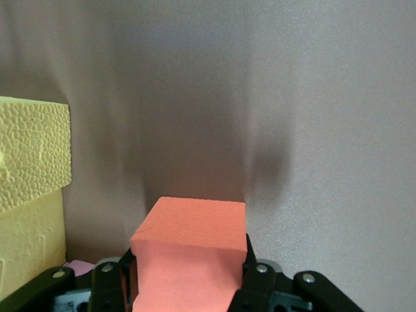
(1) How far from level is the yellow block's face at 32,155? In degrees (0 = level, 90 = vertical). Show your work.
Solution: Normal (right, down, forward): (0.98, 0.11, -0.14)
Up: (-0.14, 0.17, -0.98)
Result: 89 deg
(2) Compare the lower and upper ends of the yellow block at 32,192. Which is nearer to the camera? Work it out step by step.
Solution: Ends: lower 30,291; upper 33,100
Axis, upper to lower (right, down, forward): (-0.18, 0.96, 0.23)
Result: the upper end
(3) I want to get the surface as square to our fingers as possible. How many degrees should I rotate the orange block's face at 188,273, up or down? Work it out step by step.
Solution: Normal (right, down, forward): (-0.12, 0.19, -0.98)
Fingers: (0.01, -0.08, 1.00)
Result: turn it up by 6 deg
